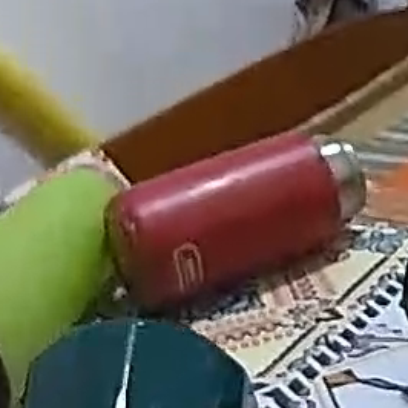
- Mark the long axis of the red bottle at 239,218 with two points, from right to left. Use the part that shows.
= 361,168 and 118,268
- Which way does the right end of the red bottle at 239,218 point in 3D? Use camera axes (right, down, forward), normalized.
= x=0.89, y=-0.34, z=0.30
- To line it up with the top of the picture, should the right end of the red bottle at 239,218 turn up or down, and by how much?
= Turn it down by 22°
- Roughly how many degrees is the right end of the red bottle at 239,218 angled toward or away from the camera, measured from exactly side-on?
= Away from the camera by 19°
